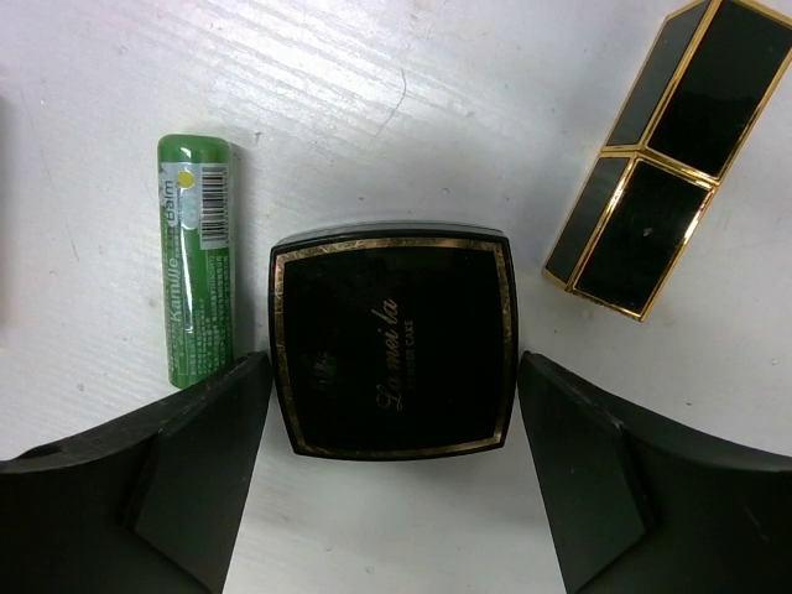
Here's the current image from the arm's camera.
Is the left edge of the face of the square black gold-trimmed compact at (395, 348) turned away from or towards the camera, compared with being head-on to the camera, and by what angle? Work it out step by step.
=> Normal (right, down, forward): (0.00, 0.25, -0.97)
Result: 0 deg
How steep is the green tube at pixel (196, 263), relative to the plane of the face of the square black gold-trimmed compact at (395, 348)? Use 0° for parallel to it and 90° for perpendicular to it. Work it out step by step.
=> Ends: upper (193, 135); lower (200, 386)
Axis, lower to upper (right, down, forward): (0.08, -0.96, -0.26)
Other normal: (0.00, 0.25, -0.97)
Result: 1 deg
